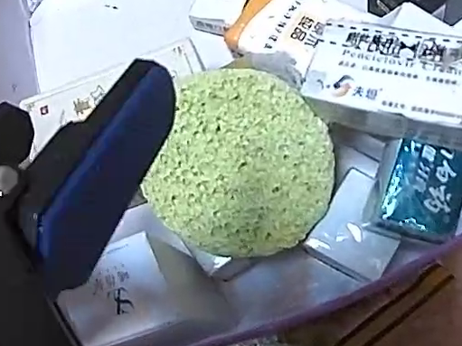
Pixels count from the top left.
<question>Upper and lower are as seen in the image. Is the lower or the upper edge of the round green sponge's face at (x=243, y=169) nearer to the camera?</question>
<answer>the upper edge</answer>
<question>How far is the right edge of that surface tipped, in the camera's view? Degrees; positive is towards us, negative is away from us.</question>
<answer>6</answer>
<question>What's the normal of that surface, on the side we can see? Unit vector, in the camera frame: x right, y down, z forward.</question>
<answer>(-0.12, 0.17, -0.98)</answer>
